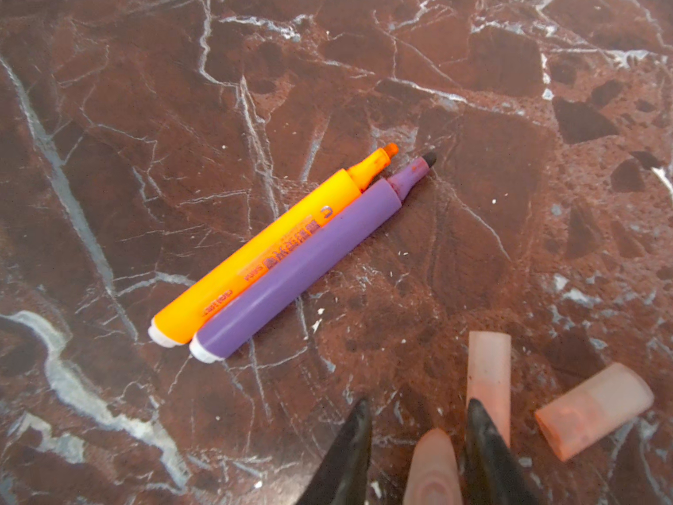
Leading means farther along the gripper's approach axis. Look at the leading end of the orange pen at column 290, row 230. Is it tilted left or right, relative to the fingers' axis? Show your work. Ends: right column 397, row 147; left column 151, row 338
Axis, left to right (right, down, forward): x=0.78, y=-0.62, z=-0.06
Fingers: x=0.21, y=-0.48, z=0.85
Result: Right.
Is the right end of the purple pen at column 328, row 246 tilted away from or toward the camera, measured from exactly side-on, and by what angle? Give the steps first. Ends: right column 435, row 155; left column 196, row 358
Axis, left to right (right, down, forward): x=0.77, y=-0.64, z=-0.06
Result: 5° toward the camera.
